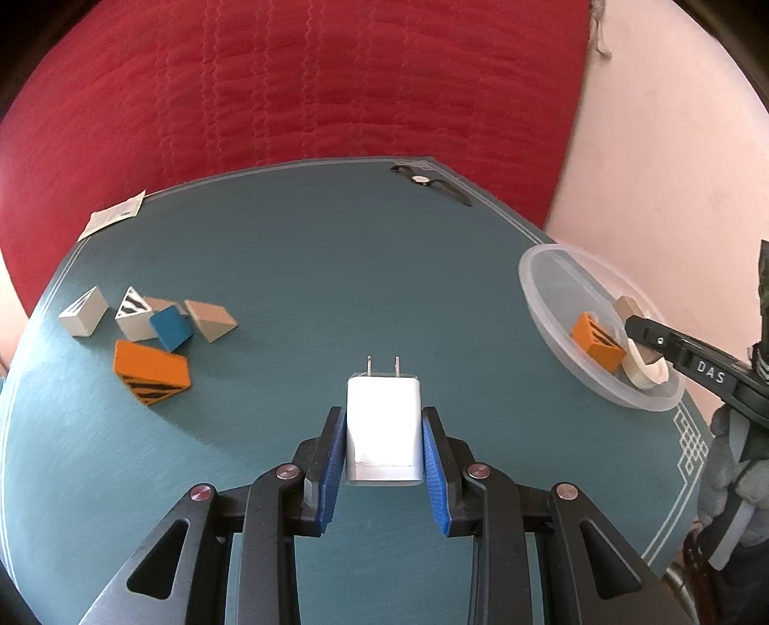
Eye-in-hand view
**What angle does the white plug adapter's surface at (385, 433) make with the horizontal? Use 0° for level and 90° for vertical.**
12°

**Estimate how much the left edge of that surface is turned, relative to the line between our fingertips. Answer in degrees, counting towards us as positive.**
4

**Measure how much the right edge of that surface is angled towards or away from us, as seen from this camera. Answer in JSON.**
{"direction": "away", "degrees": 5}

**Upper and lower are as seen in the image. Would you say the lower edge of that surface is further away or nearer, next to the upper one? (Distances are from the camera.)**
nearer

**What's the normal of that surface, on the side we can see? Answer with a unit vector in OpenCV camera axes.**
[0.08, -0.56, -0.82]

